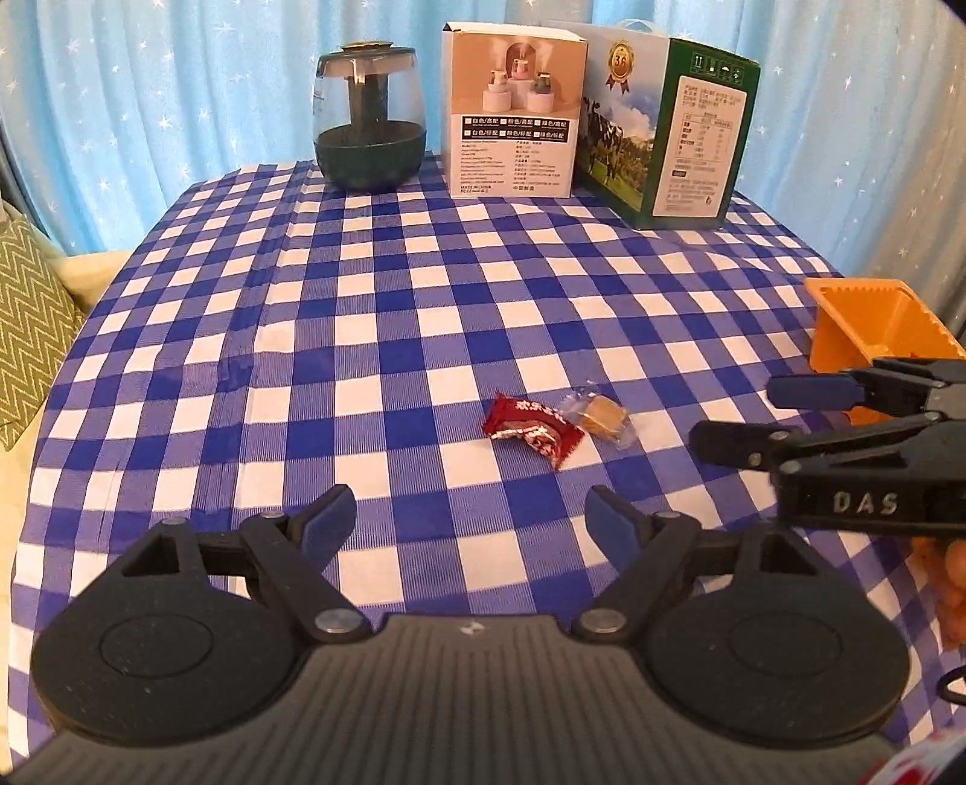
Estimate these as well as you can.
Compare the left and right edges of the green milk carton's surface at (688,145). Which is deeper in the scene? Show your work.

Normal (right, down, forward): [0.26, 0.72, -0.64]
Result: Right

